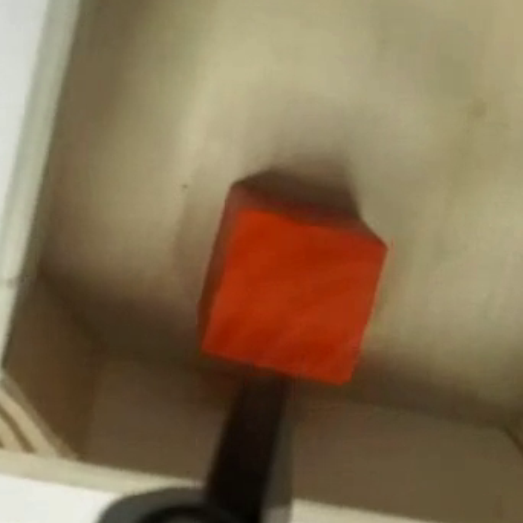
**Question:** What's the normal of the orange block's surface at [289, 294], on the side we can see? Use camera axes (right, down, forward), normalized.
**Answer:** x=0.02, y=0.21, z=-0.98

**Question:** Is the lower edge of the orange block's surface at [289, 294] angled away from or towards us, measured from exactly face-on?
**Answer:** Away.

